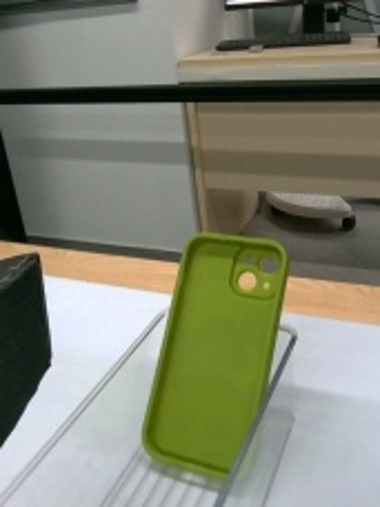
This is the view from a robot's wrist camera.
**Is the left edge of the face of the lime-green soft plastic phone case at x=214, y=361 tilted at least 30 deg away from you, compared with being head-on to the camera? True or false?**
false

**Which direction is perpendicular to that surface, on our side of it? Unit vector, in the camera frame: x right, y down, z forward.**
[-0.37, -0.27, -0.89]

